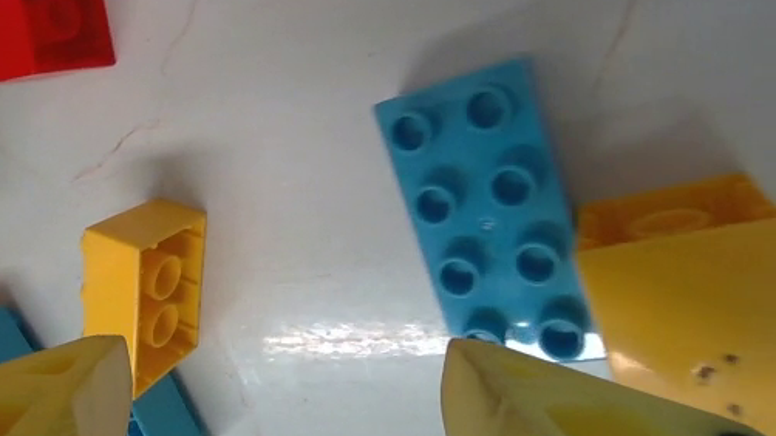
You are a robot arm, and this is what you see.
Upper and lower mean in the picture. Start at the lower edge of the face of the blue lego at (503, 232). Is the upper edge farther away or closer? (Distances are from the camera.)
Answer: closer
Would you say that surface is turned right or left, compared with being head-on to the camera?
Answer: left
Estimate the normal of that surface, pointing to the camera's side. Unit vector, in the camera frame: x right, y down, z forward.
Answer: [-0.32, 0.30, -0.90]
